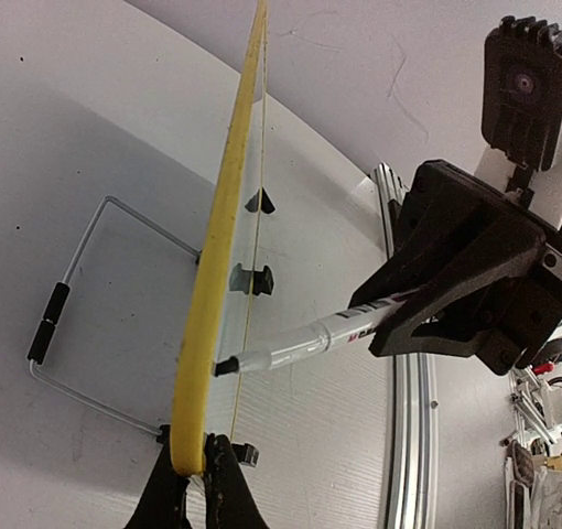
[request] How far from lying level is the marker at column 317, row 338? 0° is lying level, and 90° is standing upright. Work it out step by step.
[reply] Ends: right column 416, row 295; left column 215, row 375
Axis, left to right (right, down, forward): x=0.81, y=-0.19, z=0.56
Up: x=0.64, y=-0.46, z=-0.61
Result: 15°.
